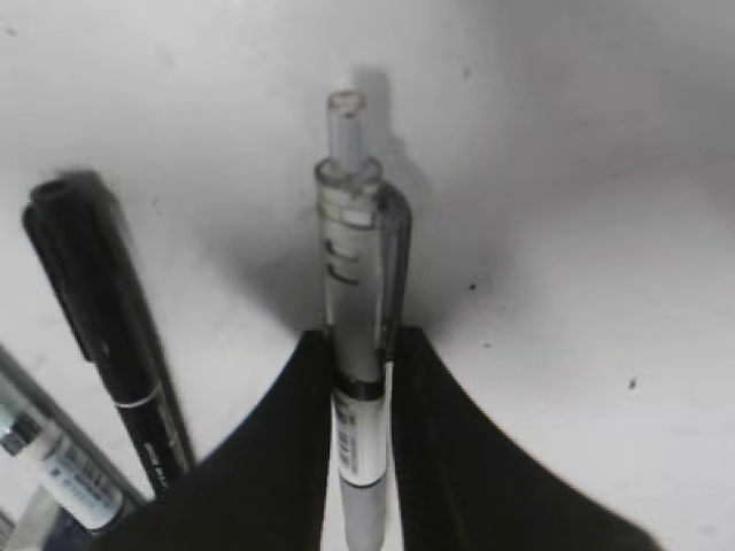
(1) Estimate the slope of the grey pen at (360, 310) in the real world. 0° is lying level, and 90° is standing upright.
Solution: 5°
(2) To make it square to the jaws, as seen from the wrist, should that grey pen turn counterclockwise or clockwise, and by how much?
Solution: turn it clockwise by 1°
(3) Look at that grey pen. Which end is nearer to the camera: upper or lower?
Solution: the upper end
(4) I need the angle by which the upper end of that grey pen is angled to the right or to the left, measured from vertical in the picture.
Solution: to the left by 1°
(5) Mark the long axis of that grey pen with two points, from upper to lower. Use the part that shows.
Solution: (355, 91) and (365, 550)
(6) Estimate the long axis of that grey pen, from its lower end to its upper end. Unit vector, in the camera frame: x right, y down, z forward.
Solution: (-0.01, -0.83, -0.56)
